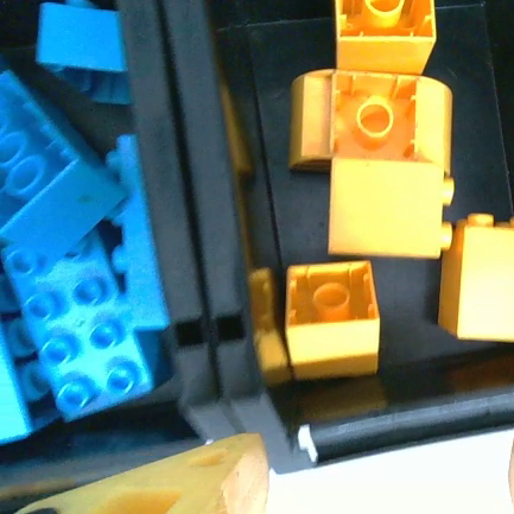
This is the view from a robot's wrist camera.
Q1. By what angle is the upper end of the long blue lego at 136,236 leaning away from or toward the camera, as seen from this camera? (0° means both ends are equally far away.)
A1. Away by 6°

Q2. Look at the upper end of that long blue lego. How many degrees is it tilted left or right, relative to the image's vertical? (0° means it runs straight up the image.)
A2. Left by 7°

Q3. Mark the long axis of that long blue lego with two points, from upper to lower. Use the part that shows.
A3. 124,135 and 148,331

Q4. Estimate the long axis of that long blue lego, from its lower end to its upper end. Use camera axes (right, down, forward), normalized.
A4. x=-0.10, y=-0.99, z=0.04

